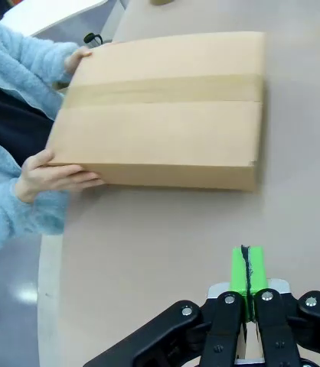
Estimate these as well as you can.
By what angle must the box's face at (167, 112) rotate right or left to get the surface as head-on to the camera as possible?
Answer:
Turn it 22° right.
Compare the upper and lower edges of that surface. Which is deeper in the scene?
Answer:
Upper.
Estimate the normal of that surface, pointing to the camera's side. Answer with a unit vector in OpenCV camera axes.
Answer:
(-0.35, -0.31, -0.88)
